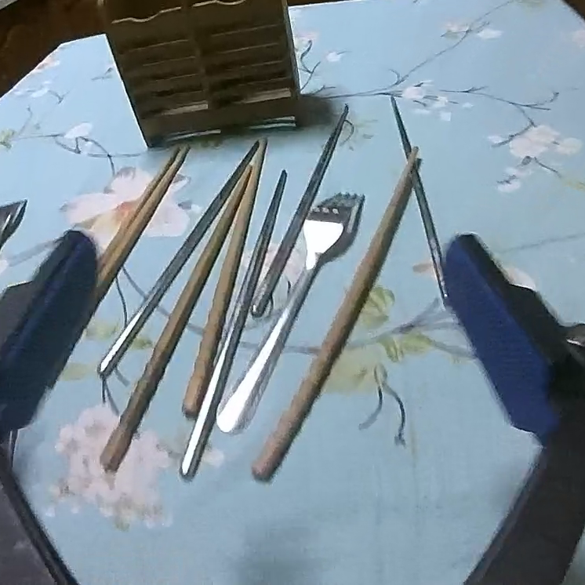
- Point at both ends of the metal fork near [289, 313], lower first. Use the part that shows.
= [225, 433] and [348, 190]
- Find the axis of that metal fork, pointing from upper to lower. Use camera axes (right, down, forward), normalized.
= [-0.37, 0.75, -0.55]
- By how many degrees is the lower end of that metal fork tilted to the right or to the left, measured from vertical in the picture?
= left by 27 deg
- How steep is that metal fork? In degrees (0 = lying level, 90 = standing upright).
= 0 deg
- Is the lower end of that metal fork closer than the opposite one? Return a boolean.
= true
